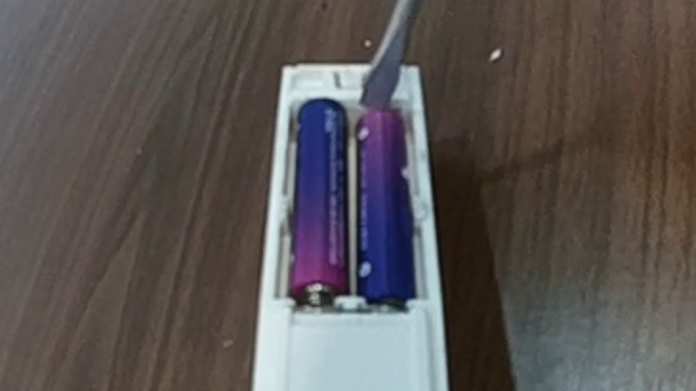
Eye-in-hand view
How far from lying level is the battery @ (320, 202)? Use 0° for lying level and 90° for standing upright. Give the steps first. Ends: upper (322, 99); lower (317, 306)
Axis, lower to upper (right, down, forward): x=-0.01, y=-0.79, z=0.61
Up: x=-0.51, y=-0.46, z=-0.73
Result: 5°
